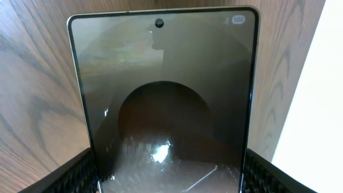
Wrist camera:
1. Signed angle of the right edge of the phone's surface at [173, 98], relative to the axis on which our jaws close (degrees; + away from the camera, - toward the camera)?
-2
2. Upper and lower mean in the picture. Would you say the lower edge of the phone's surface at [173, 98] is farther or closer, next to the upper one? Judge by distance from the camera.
Farther
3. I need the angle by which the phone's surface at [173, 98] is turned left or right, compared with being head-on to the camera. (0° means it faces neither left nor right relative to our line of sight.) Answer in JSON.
{"direction": "left", "degrees": 2}
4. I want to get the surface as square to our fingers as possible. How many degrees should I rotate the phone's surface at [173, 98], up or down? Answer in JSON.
{"turn": "down", "degrees": 9}
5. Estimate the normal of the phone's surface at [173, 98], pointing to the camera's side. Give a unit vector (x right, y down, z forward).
(-0.04, 0.30, -0.95)
